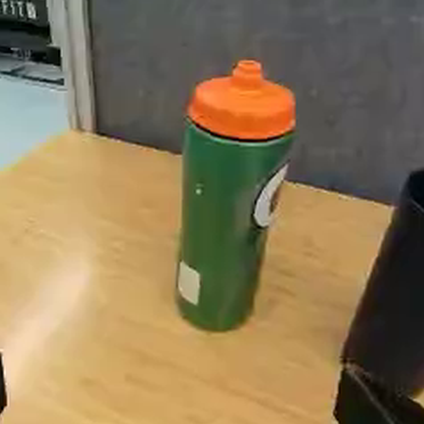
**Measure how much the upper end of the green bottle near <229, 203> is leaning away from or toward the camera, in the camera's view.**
toward by 33°

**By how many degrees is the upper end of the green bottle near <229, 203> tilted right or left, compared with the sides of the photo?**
right by 9°

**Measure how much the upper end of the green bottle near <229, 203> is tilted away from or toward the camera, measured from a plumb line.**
away by 3°

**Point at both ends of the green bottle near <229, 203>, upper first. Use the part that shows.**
<251, 61> and <208, 329>

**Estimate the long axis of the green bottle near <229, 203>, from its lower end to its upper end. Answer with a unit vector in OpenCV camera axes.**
x=0.11, y=-0.85, z=-0.52

